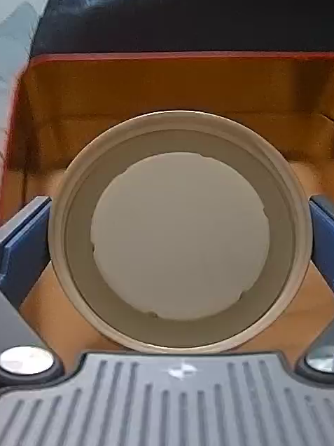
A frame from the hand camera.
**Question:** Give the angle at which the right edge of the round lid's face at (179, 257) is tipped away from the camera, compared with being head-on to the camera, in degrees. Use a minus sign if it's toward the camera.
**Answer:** 0

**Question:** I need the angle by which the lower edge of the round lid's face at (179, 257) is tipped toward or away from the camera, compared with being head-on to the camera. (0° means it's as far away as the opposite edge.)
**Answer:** 1 deg toward

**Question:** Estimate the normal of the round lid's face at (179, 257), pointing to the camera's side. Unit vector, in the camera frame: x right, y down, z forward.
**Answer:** (-0.03, -0.09, -1.00)

